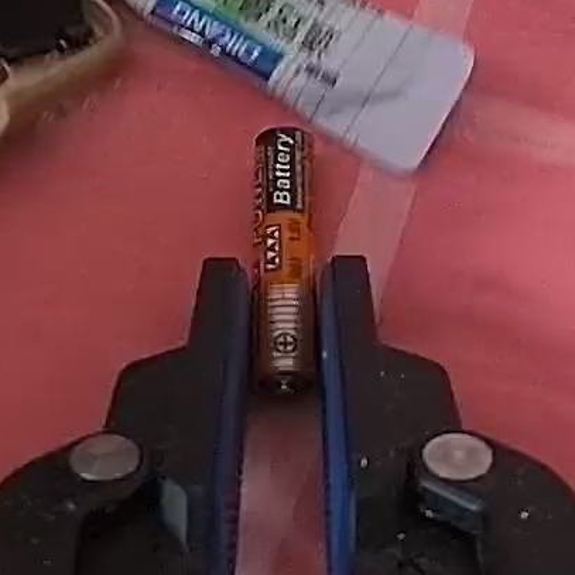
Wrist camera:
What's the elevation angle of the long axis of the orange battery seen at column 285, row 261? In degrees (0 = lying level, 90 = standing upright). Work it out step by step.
Ends: lower column 286, row 394; upper column 284, row 127
Axis, upper to lower (right, down, forward): (0.01, 0.87, -0.49)
Up: (-0.02, -0.44, -0.90)
Result: 3 degrees.
